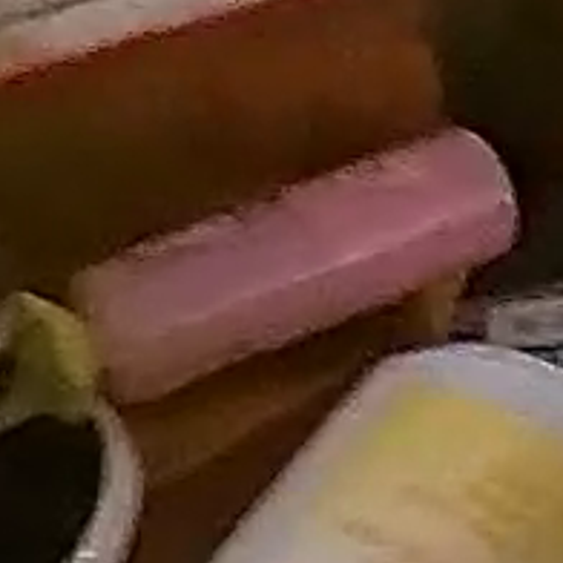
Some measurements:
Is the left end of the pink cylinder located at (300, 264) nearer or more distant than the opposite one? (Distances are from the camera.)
nearer
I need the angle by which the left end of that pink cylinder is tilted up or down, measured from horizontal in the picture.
22° down
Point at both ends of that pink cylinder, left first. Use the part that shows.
(93, 349) and (507, 179)
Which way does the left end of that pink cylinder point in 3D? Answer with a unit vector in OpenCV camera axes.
(-0.86, 0.36, -0.36)
